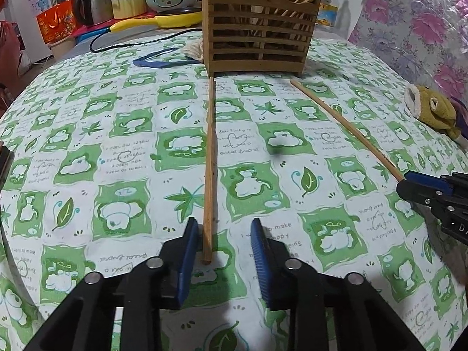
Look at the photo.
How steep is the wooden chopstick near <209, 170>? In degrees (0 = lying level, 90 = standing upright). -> 0 degrees
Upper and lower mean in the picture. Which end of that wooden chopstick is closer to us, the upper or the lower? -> lower
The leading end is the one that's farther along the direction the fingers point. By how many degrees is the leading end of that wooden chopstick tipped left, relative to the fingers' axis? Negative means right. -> 2
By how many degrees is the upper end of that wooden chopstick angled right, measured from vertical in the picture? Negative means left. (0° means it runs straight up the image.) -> 1
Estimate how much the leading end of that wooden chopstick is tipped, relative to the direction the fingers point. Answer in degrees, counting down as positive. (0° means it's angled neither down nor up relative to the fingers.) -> -36
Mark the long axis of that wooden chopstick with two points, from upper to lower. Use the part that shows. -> <213, 76> and <208, 263>
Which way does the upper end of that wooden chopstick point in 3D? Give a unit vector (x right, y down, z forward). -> (-0.05, -0.79, 0.60)
